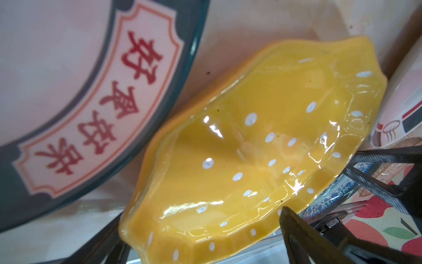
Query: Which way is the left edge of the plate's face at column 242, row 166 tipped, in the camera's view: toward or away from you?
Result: toward
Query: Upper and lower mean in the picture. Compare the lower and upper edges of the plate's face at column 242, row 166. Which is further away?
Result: lower
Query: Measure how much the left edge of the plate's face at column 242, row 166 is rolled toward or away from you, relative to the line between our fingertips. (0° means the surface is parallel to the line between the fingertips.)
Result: 20° toward
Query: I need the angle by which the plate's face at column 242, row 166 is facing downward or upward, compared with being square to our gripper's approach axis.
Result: 7° down
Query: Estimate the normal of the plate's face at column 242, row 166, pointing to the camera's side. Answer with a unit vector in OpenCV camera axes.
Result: (0.37, 0.53, -0.76)
